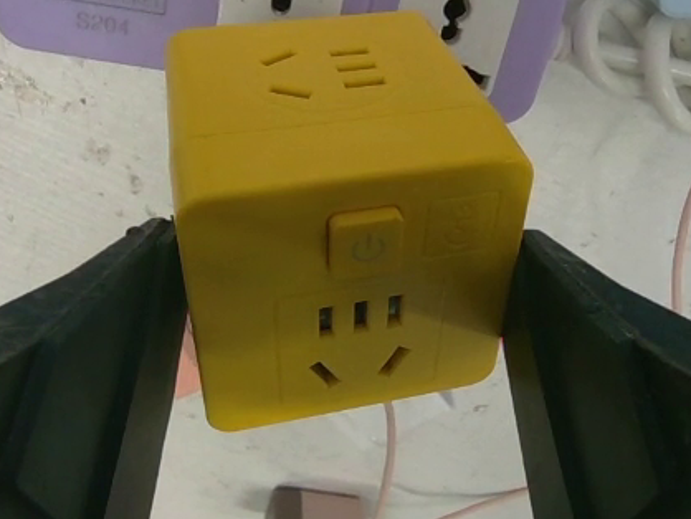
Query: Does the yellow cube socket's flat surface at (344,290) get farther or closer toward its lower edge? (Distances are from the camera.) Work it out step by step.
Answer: Normal (right, down, forward): x=0.19, y=0.64, z=-0.74
Result: Farther
